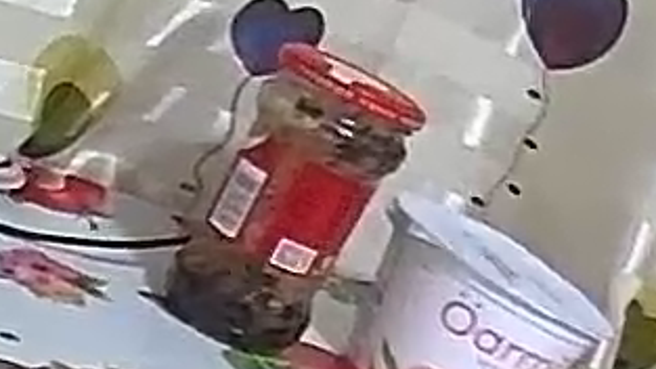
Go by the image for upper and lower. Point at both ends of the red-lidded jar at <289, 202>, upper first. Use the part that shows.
<364, 69> and <214, 337>

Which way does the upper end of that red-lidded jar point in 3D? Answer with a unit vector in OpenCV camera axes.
[0.48, -0.86, -0.18]

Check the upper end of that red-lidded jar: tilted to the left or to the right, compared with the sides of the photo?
Right.

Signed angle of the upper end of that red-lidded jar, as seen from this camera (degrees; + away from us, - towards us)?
-12

